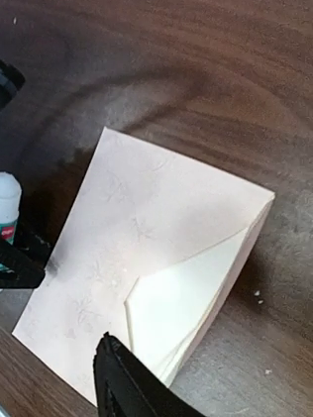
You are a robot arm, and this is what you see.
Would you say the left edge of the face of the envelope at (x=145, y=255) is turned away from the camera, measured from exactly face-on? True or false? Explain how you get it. Normal (right, down, forward): (-0.31, -0.08, -0.95)
Result: true
